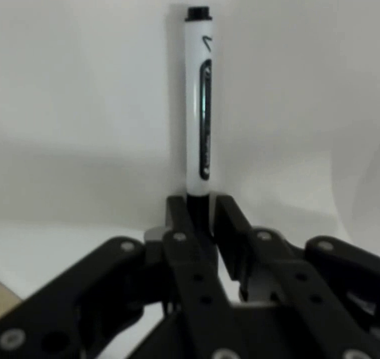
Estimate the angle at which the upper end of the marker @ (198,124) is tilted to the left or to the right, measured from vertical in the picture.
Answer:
0 degrees.
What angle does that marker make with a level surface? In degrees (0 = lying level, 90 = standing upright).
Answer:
0 degrees.
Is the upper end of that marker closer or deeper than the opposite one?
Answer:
Closer.
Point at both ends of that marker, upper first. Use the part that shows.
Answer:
(199,6) and (197,232)
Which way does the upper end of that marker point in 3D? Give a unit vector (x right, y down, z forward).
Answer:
x=0.00, y=-0.94, z=-0.34
